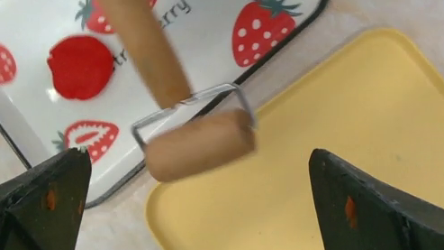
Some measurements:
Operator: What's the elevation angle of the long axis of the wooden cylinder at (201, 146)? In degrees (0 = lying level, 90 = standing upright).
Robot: 13°
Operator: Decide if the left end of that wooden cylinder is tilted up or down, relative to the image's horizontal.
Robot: down
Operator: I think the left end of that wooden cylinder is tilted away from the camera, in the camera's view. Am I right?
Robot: yes
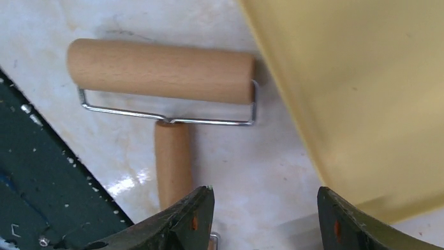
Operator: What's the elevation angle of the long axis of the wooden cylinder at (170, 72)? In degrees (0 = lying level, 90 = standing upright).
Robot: 0°
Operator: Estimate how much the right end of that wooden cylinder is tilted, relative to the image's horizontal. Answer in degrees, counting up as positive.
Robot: -5
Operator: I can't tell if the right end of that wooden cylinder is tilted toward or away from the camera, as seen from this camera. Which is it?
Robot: toward
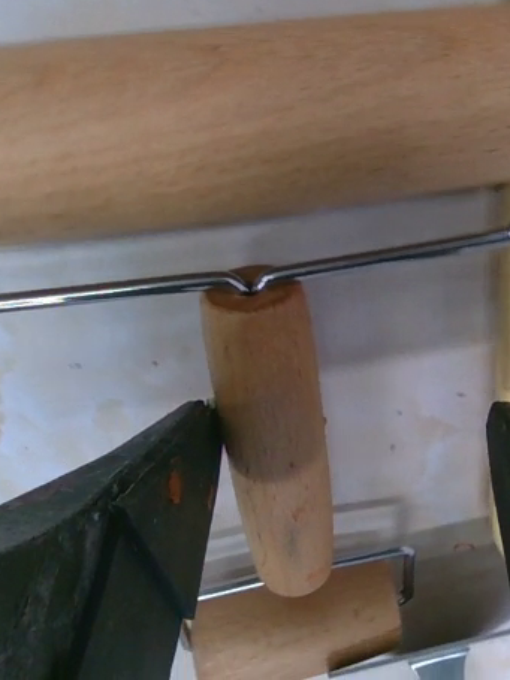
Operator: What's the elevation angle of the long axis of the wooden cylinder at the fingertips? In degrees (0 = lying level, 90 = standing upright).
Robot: 7°
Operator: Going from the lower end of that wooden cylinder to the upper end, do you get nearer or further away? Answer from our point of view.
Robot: nearer
